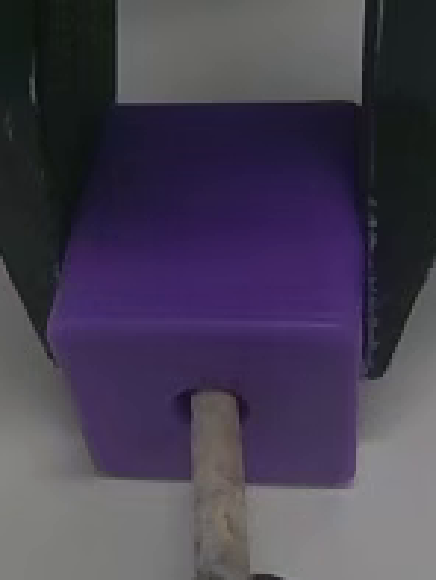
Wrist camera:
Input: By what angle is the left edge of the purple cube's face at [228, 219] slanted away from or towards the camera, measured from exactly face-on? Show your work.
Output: Normal (right, down, forward): x=-0.09, y=-0.68, z=-0.73
Result: 7° away
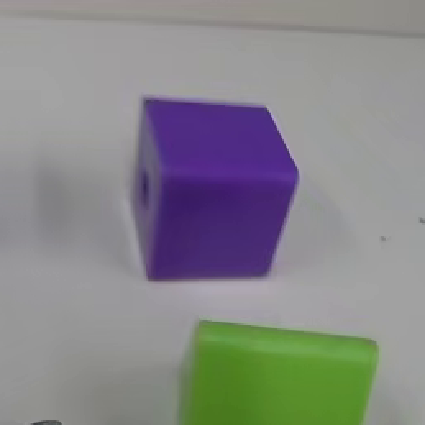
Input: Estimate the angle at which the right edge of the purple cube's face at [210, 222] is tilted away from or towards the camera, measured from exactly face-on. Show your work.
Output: Normal (right, down, forward): x=0.22, y=0.52, z=-0.82
Result: 15° away
